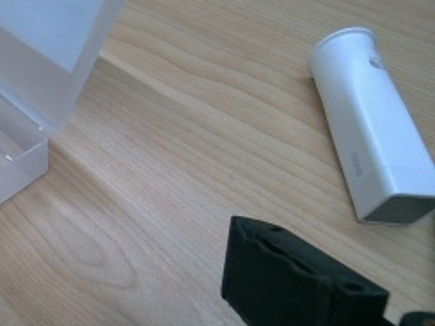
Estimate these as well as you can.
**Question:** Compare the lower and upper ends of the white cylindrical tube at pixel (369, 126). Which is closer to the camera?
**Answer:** Lower.

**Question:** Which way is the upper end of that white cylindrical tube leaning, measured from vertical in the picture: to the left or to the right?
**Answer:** Left.

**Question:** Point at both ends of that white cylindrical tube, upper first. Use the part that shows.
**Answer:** (335, 31) and (405, 224)

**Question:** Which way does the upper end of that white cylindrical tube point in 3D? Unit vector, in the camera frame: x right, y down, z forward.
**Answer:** (-0.10, -0.81, 0.58)

